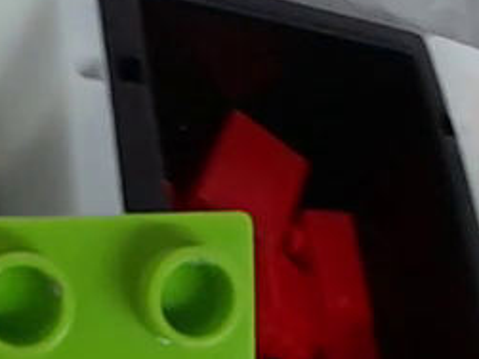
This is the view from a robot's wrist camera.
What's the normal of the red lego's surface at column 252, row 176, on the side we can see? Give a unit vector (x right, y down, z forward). [0.52, -0.39, -0.76]
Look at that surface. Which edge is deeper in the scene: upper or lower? upper
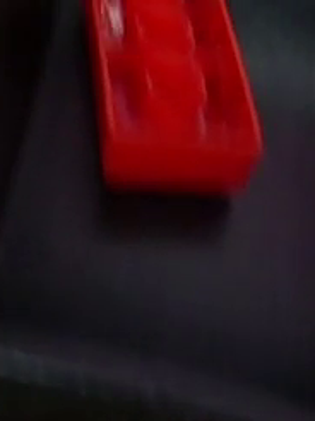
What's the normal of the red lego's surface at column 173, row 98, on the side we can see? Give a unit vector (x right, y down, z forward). [0.10, -0.43, -0.90]
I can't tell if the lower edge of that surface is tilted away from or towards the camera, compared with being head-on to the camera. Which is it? towards
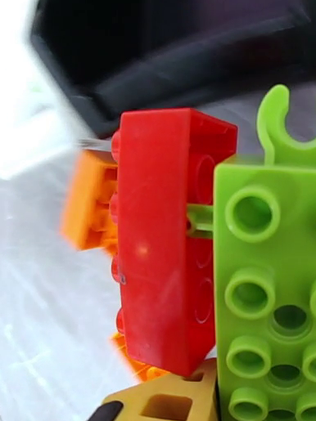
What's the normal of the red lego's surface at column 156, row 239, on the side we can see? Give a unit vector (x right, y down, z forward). [-0.47, 0.10, -0.88]
